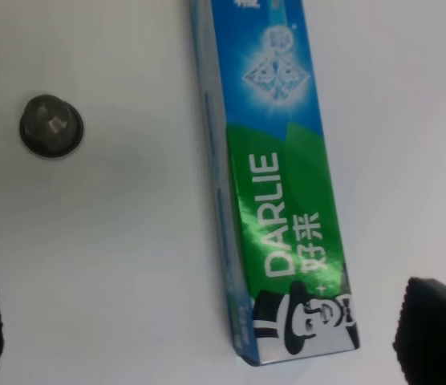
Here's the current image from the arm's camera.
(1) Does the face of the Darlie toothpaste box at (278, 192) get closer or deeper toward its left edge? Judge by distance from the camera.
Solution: closer
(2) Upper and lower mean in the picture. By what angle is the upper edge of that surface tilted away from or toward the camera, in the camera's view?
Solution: away from the camera by 11°
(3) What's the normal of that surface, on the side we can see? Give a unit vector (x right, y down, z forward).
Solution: [0.23, -0.18, -0.96]
